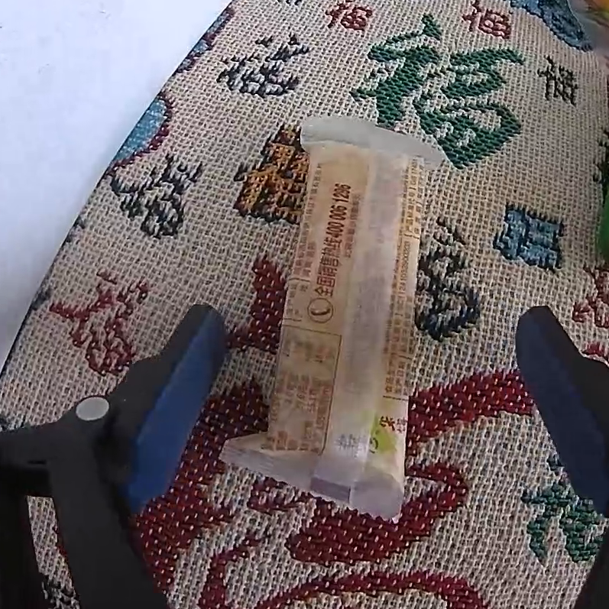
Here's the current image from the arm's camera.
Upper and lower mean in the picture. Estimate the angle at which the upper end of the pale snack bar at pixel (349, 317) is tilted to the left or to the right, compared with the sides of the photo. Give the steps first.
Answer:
Ends: upper (377, 120); lower (322, 513)
Result: 8° to the right.
